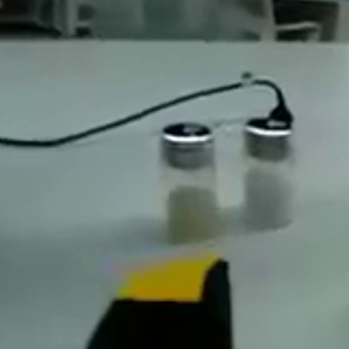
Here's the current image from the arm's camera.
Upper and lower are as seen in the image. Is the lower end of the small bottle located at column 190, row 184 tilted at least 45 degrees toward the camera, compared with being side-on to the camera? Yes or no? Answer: No.
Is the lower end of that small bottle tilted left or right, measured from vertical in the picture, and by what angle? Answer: 3 degrees right.
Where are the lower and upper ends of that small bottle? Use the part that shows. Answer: column 195, row 244 and column 188, row 123
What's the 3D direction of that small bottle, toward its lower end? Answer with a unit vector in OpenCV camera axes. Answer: [0.03, 0.91, 0.42]
